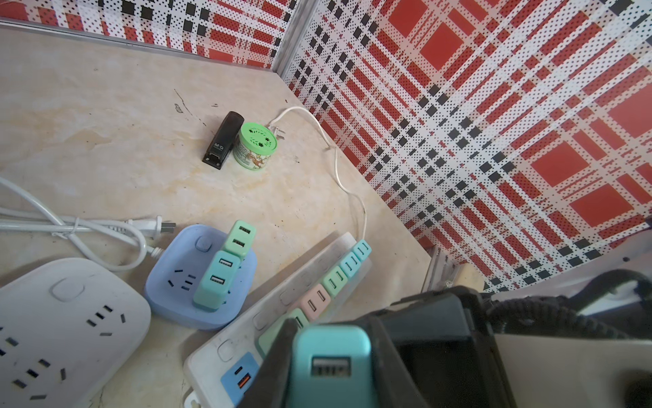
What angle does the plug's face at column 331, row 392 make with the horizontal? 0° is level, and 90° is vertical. 35 deg
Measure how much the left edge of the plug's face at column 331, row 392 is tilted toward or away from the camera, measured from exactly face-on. toward by 1 deg
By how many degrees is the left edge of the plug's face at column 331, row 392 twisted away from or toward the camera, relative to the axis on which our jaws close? toward by 1 deg
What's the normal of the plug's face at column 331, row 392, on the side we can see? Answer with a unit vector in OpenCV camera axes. x=0.00, y=-0.53, z=-0.85
